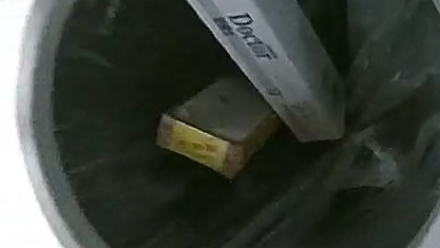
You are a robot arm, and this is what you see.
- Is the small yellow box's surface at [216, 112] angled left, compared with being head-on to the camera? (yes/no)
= no
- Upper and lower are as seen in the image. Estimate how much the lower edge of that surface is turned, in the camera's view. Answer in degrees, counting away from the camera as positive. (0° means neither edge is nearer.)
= -53
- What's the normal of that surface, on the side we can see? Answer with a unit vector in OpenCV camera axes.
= x=0.21, y=-0.78, z=-0.59
